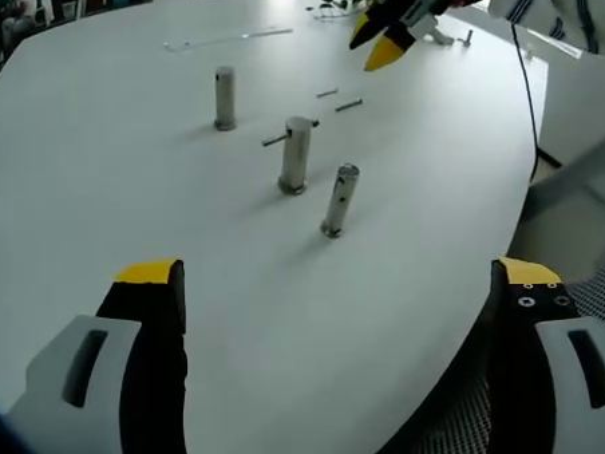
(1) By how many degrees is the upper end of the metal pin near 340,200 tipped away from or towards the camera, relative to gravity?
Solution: 0 deg
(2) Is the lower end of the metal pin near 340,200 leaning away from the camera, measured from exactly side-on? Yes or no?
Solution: yes
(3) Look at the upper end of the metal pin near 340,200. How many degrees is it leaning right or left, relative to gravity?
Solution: 0 deg
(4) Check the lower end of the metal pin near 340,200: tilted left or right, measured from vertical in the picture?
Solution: left
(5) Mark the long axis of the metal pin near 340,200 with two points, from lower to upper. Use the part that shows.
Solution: 329,237 and 350,164
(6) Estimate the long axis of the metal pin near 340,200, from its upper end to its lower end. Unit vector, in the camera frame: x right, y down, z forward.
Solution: x=-0.10, y=0.58, z=0.81
